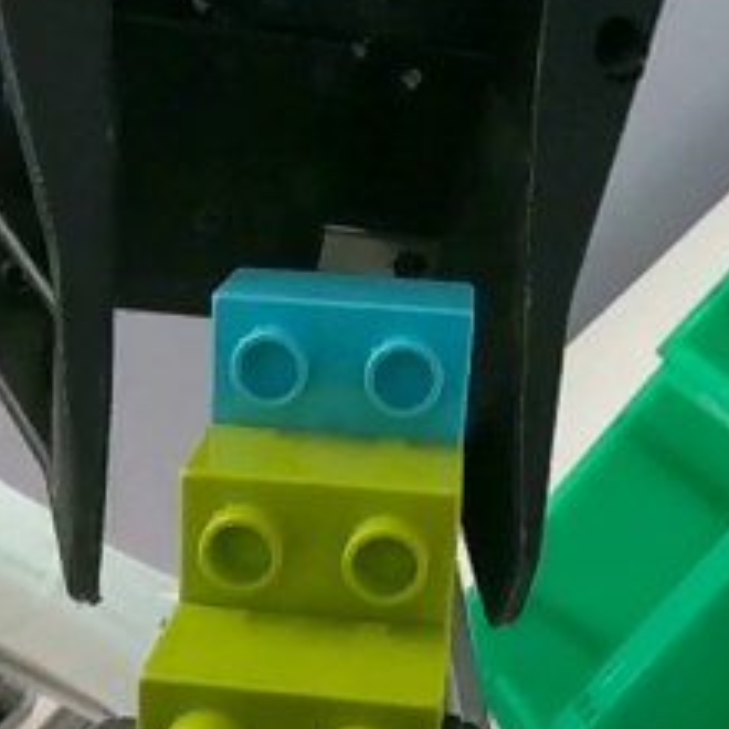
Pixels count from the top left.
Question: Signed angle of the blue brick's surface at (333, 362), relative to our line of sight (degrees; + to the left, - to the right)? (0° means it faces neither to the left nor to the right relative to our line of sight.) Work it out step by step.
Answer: Normal (right, down, forward): (-0.02, 0.11, -0.99)
Result: 3

